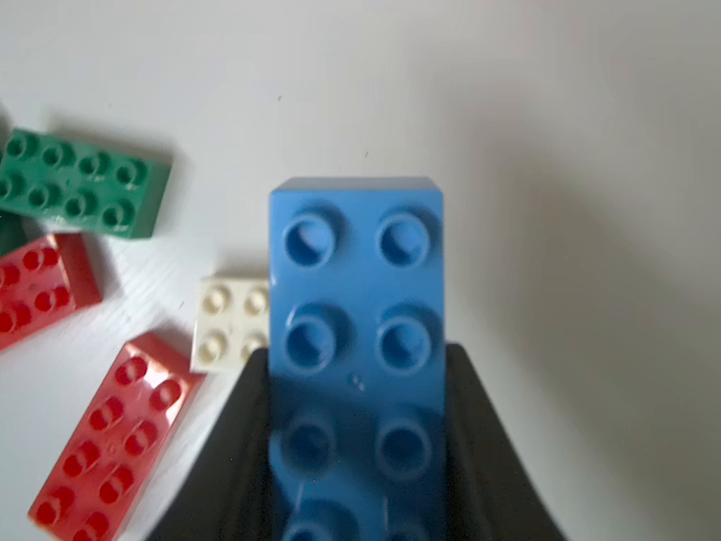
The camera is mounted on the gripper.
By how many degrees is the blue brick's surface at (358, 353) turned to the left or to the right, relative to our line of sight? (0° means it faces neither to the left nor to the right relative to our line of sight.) 0°
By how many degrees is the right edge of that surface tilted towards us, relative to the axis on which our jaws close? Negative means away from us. 1
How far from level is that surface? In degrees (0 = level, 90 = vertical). 7°
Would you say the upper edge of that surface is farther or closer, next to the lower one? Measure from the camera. Closer
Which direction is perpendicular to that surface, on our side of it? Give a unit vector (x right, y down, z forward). [0.01, 0.18, -0.98]
